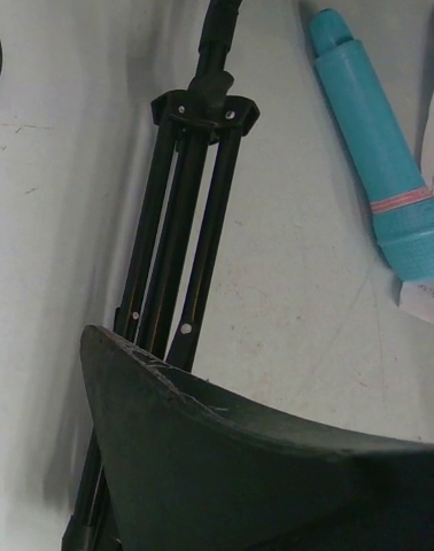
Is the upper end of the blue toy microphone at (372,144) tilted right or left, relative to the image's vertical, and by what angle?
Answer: 18° left.
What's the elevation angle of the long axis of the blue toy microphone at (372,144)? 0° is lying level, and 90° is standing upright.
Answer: 2°.
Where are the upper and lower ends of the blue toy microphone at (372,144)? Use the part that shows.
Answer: (328,8) and (417,281)
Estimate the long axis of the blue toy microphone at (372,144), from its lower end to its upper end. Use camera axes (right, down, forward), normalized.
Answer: [-0.23, -0.97, 0.01]
